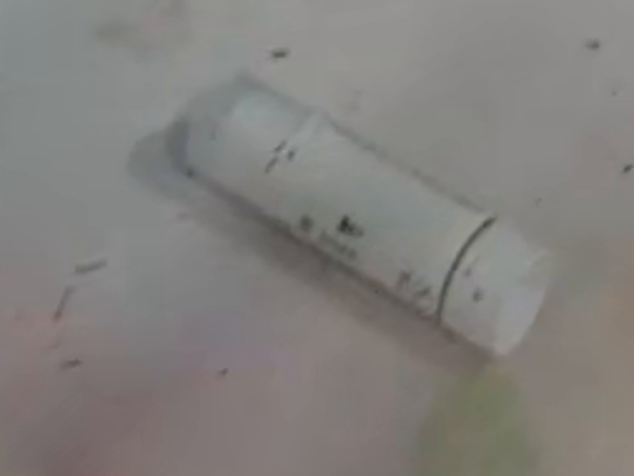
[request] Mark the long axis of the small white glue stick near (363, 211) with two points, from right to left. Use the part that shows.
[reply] (537, 315) and (188, 105)
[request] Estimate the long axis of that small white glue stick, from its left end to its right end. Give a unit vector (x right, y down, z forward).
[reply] [0.78, 0.47, -0.41]
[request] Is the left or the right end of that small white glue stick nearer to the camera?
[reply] right
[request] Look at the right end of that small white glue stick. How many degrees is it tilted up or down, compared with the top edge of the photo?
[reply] down by 31 degrees
